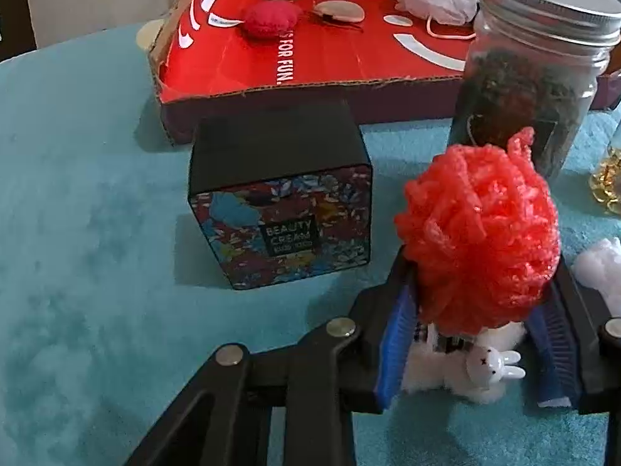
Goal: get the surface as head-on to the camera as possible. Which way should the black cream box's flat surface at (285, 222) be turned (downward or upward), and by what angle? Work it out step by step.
Normal (right, down, forward): [0.15, 0.78, -0.61]
Result: turn it 50 degrees up

